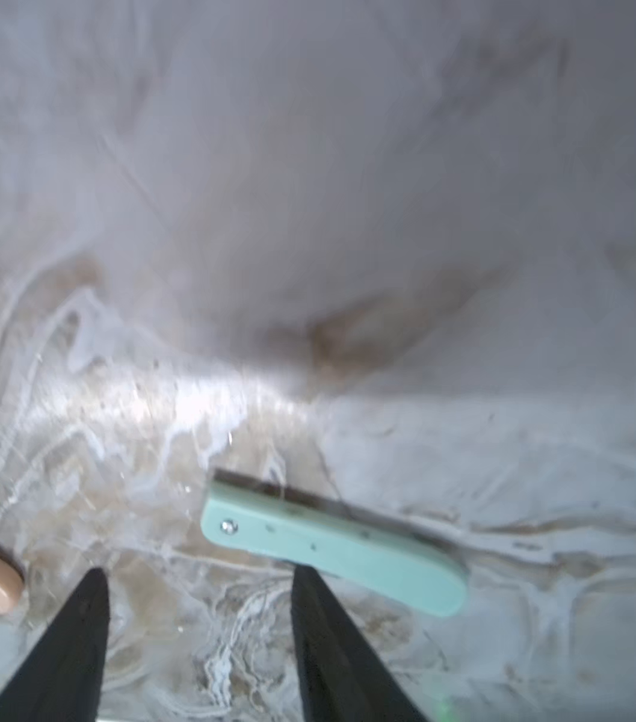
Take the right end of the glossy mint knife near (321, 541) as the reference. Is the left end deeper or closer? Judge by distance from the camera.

closer

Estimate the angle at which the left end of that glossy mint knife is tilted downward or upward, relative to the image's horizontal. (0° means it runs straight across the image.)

19° up

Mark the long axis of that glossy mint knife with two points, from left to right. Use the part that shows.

(203, 501) and (467, 590)

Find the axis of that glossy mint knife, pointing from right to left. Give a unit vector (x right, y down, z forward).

x=-0.94, y=-0.28, z=-0.20

